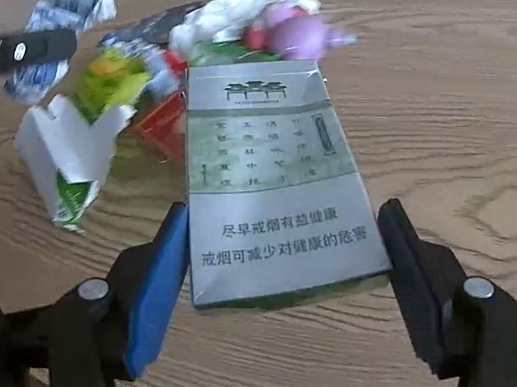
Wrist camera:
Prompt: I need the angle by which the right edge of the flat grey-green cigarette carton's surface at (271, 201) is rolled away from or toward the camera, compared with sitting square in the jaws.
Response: 4 deg toward

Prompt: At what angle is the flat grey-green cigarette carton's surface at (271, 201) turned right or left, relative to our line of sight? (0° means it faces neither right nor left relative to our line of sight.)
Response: 6 deg left

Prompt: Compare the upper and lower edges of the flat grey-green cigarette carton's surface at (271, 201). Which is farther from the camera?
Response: upper

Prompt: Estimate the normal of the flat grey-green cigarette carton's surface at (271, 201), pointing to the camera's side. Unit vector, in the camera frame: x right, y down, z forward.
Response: (-0.12, -0.49, -0.86)

